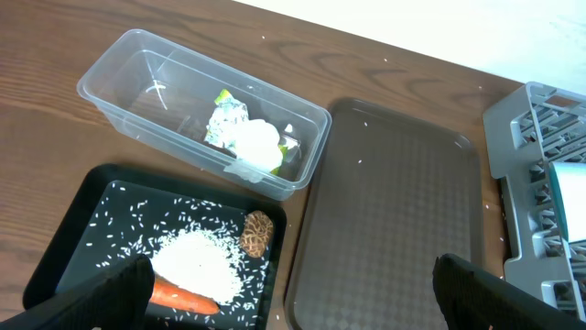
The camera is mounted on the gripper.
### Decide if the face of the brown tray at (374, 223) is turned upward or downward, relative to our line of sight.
Up

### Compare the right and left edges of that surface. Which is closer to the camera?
Left

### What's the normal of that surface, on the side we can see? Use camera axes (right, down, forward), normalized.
(0.19, -0.40, -0.90)

